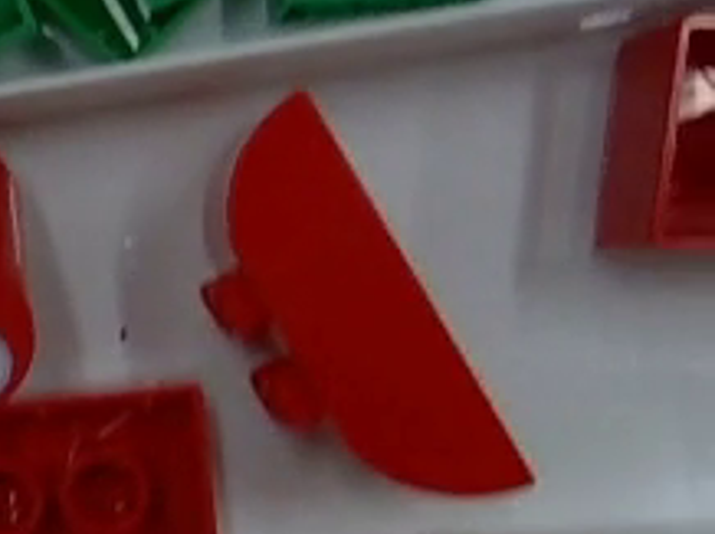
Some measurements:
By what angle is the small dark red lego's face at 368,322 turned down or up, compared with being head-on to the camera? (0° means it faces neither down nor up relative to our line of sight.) Down by 2°.
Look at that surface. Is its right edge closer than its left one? No.
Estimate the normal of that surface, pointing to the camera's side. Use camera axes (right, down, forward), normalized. [0.21, 0.00, -0.98]
